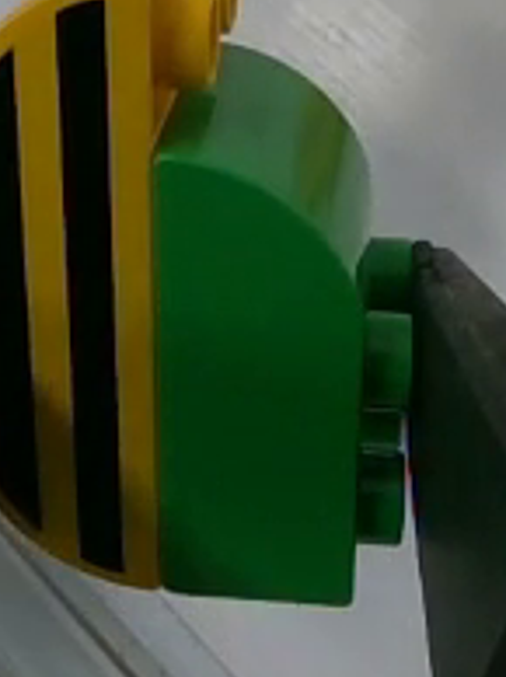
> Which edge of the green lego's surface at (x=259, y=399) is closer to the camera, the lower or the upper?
upper
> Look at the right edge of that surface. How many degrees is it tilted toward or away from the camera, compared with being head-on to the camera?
7 degrees toward
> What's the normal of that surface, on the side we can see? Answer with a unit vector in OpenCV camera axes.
[-0.10, 0.49, -0.86]
